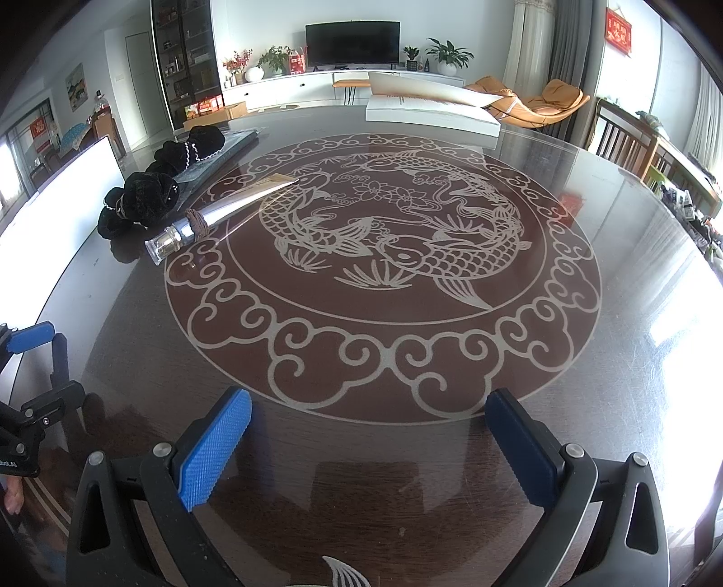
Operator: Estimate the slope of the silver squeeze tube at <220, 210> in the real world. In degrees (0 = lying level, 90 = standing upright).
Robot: 8 deg
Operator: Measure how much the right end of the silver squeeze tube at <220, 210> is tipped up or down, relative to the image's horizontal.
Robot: 29 deg up
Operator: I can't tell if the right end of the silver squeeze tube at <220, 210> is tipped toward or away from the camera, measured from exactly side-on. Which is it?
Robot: away
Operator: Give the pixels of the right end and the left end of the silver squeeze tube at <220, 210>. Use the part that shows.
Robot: <295, 174> and <149, 254>
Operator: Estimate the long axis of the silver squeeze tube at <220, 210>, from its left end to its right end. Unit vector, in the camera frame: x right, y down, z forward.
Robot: [0.54, -0.56, 0.63]
